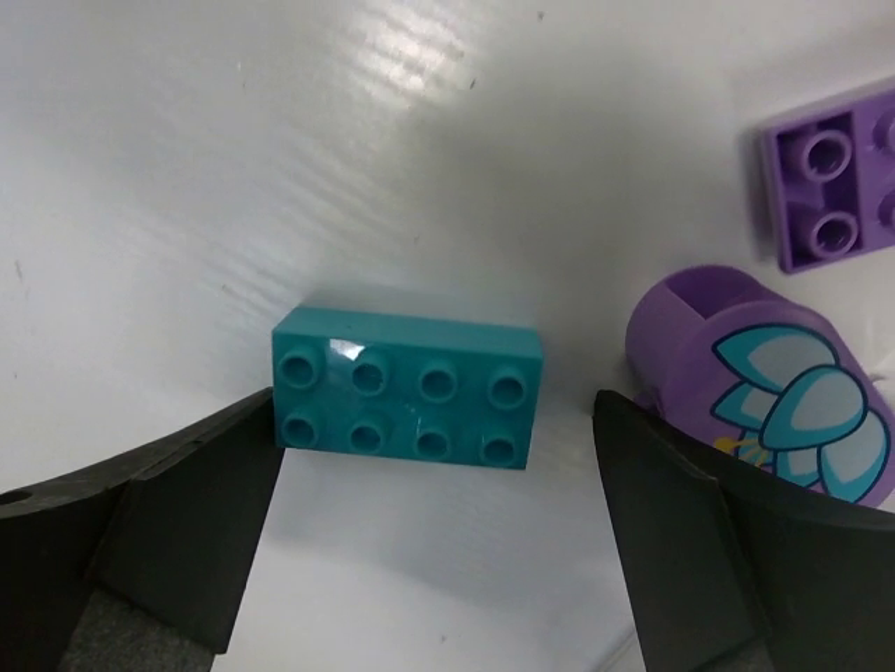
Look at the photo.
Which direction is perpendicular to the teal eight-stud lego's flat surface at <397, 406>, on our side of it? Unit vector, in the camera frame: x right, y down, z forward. (-0.04, 0.31, -0.95)
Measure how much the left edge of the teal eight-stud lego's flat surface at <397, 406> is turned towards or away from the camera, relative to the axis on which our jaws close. away from the camera by 1 degree
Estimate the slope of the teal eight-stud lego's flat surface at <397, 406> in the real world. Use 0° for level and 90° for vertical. 3 degrees
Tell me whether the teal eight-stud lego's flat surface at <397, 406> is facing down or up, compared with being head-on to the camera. down
